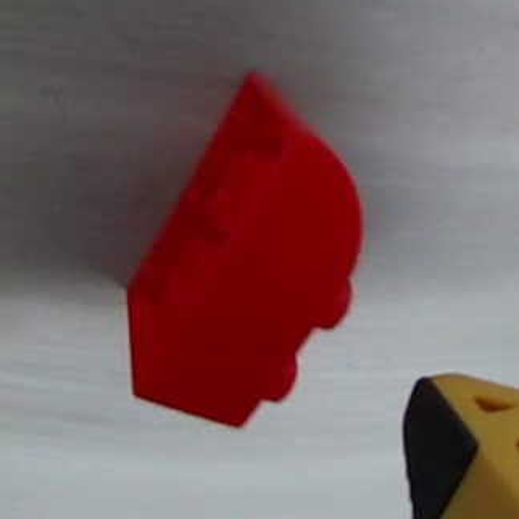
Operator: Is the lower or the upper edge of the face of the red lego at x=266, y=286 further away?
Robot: The lower edge
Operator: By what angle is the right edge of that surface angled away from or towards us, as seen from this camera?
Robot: 11° away from us
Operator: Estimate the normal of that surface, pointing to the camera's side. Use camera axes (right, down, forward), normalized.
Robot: [0.15, 0.45, -0.88]
